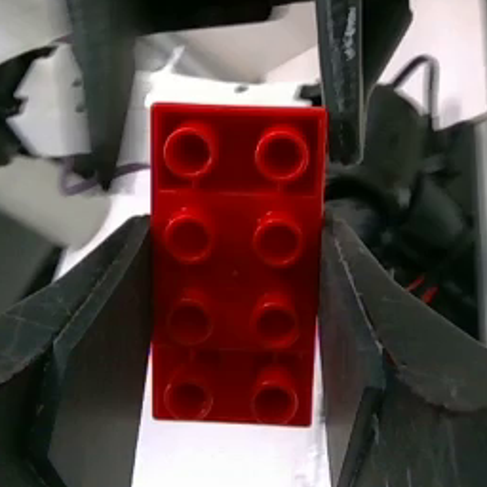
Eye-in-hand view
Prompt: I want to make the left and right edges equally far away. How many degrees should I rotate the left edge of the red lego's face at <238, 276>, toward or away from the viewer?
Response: turn it toward the viewer by 3 degrees

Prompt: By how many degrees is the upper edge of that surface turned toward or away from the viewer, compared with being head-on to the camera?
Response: toward by 18 degrees

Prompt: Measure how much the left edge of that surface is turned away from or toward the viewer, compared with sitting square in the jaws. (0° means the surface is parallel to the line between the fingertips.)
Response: away by 1 degree

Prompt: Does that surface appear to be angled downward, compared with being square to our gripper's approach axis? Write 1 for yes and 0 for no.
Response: 0

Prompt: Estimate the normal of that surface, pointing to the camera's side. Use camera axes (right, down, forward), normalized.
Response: x=-0.05, y=0.26, z=-0.96

